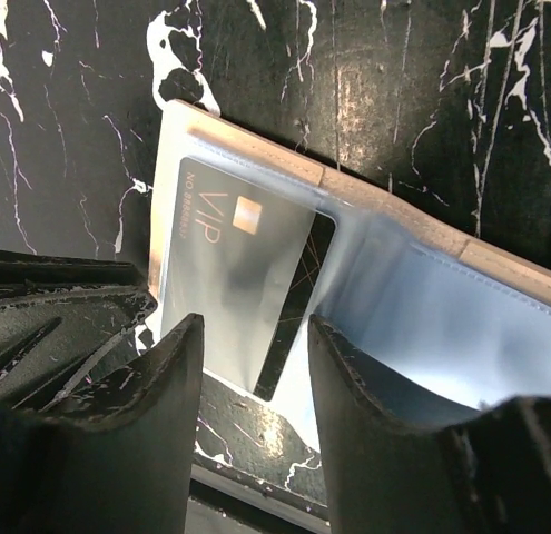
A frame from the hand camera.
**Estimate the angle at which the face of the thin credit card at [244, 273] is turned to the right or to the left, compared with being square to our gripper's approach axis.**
32° left

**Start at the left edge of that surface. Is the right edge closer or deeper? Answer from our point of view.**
closer

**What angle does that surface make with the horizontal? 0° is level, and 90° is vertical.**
2°

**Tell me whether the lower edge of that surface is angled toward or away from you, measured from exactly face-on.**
away

